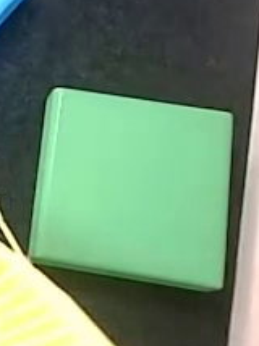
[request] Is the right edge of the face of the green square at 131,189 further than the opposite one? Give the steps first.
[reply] Normal (right, down, forward): x=0.28, y=-0.19, z=-0.94
Result: Yes
